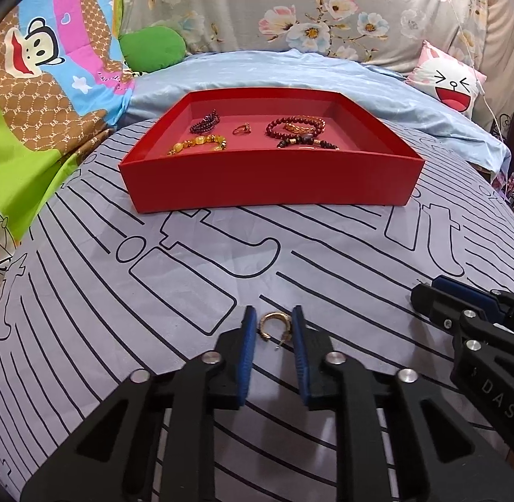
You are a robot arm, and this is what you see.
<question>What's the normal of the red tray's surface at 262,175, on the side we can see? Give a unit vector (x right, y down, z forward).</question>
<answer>x=0.04, y=0.79, z=-0.61</answer>
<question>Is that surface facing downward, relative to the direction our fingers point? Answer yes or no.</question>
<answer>yes</answer>
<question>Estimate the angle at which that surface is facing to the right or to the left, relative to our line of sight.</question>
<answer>3 degrees right</answer>
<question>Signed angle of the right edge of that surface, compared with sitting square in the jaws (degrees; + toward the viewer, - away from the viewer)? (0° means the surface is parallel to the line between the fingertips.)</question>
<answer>-4</answer>
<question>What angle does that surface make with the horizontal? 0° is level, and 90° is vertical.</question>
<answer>89 degrees</answer>
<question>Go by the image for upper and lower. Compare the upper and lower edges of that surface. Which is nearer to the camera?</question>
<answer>upper</answer>
